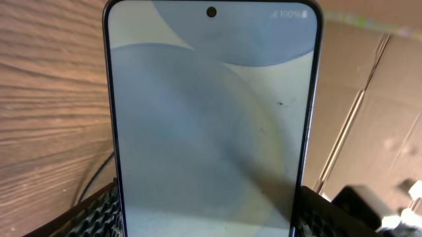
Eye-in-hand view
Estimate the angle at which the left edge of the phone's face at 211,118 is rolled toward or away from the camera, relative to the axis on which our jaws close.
Away by 2°
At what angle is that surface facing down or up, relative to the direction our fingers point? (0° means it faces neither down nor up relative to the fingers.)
Up by 13°
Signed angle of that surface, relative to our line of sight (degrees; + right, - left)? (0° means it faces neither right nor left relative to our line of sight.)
-2
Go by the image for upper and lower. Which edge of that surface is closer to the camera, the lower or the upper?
Upper
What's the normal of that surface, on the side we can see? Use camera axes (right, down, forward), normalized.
x=-0.03, y=0.22, z=-0.98
